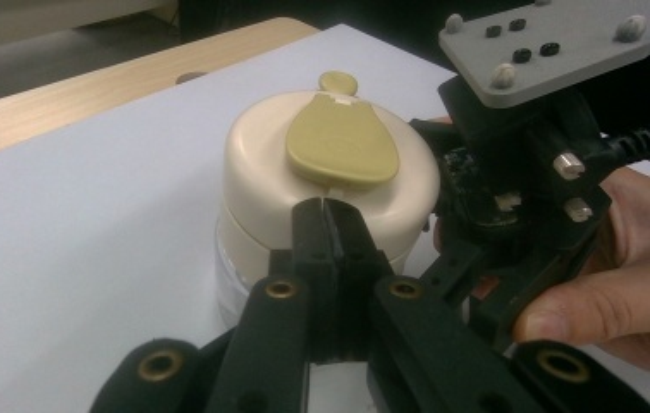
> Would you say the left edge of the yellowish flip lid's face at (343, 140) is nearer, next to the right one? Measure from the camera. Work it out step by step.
Normal (right, down, forward): x=0.18, y=-0.67, z=-0.72
Result: yes
